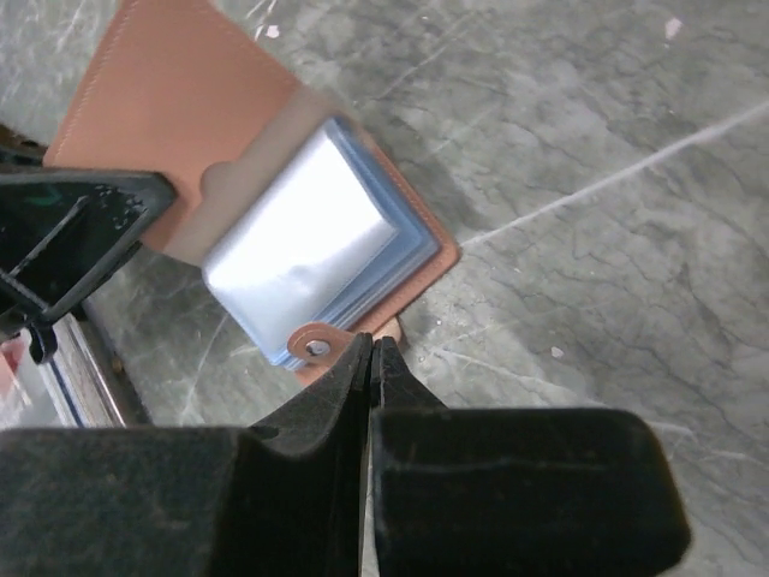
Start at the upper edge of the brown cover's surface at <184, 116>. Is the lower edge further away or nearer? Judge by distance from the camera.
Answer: Further away
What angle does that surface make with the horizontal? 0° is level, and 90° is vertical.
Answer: 54 deg
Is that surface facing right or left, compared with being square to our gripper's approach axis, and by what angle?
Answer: Right by 8 deg
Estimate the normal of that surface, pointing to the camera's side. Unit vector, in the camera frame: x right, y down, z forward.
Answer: x=0.11, y=0.67, z=-0.74
